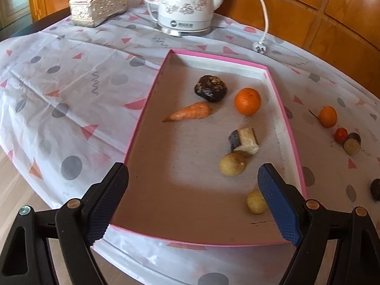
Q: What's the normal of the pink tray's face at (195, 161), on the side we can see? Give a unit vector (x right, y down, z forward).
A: [0.12, -0.57, -0.82]
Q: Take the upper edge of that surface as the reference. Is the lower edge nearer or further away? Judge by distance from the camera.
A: nearer
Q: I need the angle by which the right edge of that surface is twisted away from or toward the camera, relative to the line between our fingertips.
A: away from the camera by 7°
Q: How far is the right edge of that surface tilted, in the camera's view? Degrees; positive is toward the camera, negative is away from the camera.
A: -9
